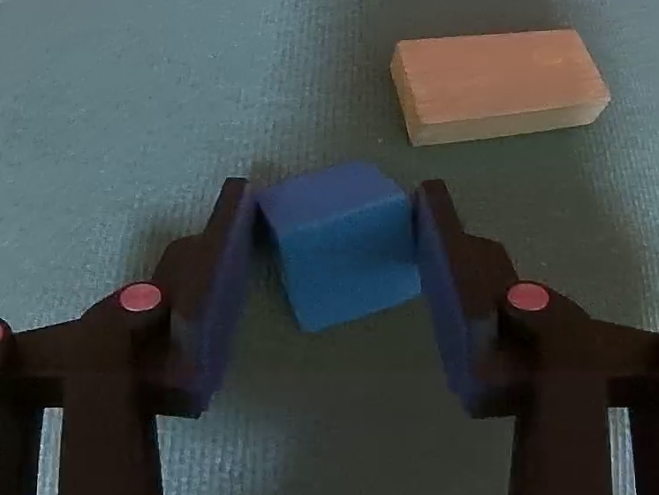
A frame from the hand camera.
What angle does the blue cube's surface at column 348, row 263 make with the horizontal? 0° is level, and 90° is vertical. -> 47 degrees
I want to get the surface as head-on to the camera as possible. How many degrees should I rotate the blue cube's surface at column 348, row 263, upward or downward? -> turn it 31 degrees up
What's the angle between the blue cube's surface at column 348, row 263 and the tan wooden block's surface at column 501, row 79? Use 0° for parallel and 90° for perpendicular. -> 46 degrees
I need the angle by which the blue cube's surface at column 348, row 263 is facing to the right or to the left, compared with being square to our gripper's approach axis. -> 13 degrees right
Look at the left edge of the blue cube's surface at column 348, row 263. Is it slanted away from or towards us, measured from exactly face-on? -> towards
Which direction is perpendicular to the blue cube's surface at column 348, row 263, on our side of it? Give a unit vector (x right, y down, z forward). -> x=0.21, y=0.47, z=-0.86
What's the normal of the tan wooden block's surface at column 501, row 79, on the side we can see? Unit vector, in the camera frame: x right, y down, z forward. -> x=0.06, y=-0.28, z=-0.96
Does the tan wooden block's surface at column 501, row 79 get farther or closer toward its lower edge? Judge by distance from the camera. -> closer
